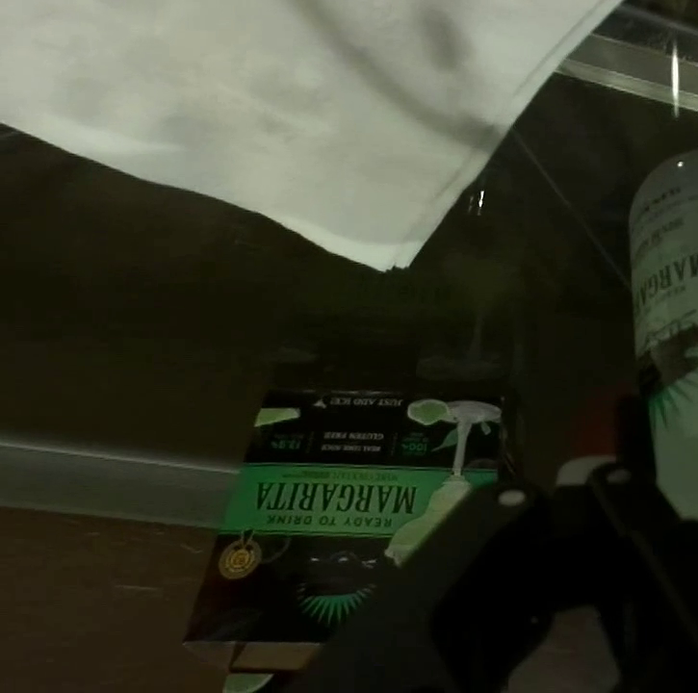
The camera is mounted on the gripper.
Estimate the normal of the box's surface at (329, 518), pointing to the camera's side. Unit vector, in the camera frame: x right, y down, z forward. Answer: (-0.24, -0.55, -0.80)
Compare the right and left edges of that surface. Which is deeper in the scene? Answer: the left edge
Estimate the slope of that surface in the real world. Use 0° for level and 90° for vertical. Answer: 87 deg
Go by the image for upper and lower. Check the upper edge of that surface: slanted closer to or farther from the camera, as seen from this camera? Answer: farther from the camera
